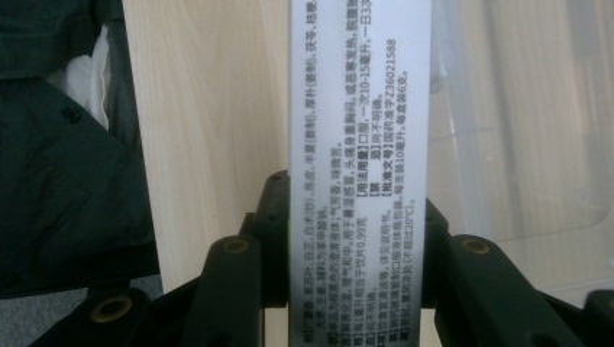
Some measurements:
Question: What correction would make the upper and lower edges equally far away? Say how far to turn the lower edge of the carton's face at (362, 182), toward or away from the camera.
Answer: turn it 8 deg toward the camera

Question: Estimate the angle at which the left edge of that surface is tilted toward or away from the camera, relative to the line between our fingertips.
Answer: 3 deg toward the camera

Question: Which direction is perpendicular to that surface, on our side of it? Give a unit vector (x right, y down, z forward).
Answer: x=0.05, y=0.11, z=-0.99

